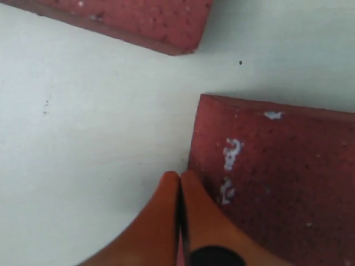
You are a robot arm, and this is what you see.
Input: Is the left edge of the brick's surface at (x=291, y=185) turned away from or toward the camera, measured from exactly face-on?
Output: toward the camera
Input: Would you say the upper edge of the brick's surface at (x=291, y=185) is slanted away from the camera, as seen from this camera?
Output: no
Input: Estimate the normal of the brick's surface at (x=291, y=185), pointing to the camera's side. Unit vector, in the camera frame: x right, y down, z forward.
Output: (0.17, 0.24, -0.96)
